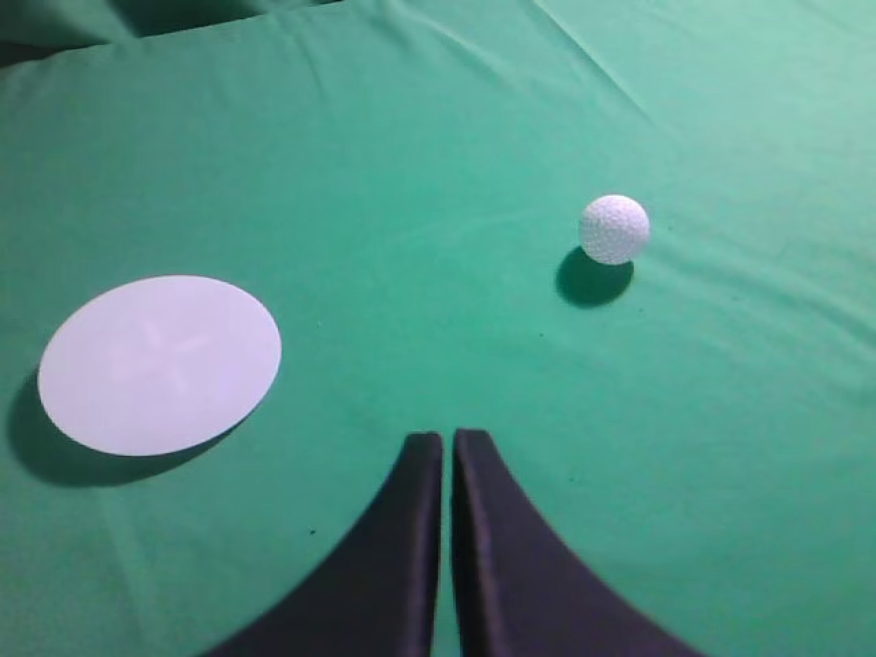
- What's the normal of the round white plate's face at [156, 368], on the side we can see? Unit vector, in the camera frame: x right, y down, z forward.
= [0.06, -0.64, -0.76]
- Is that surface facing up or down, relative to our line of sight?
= up
